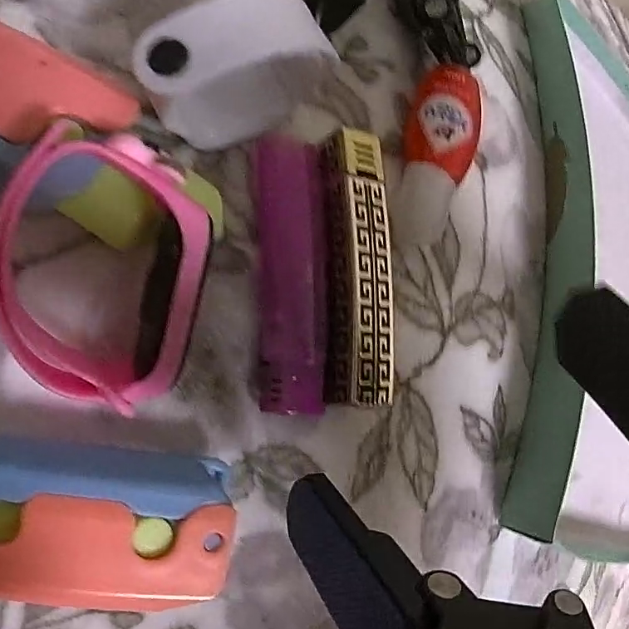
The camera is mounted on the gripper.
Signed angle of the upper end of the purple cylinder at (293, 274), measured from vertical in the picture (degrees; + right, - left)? -2
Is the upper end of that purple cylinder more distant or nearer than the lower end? More distant.
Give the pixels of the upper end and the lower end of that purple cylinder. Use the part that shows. (283, 134) and (292, 415)
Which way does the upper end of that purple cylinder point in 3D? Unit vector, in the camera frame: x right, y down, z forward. [-0.01, -0.99, 0.11]
